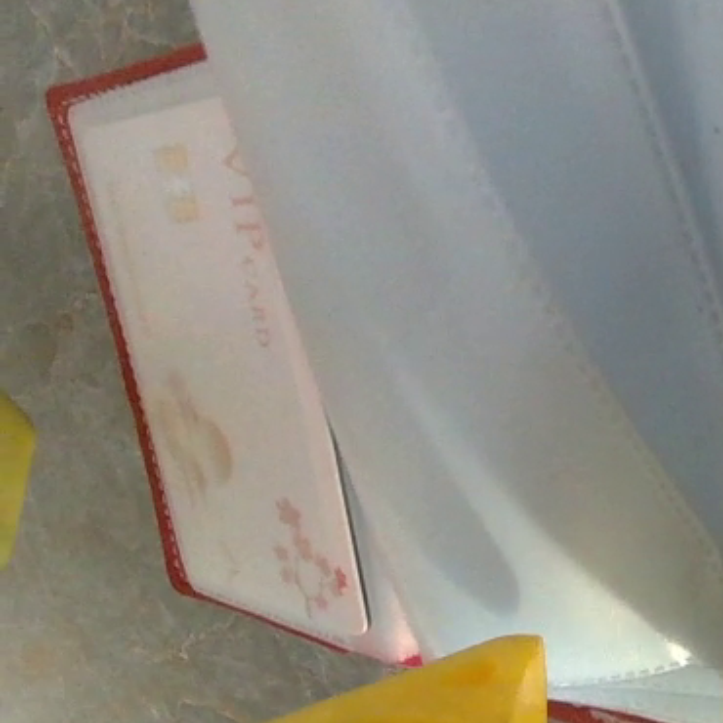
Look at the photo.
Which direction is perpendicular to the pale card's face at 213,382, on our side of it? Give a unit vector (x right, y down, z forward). [-0.77, 0.23, -0.60]
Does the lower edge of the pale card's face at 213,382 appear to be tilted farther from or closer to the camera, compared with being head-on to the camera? Farther
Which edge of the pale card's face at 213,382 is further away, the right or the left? The left edge
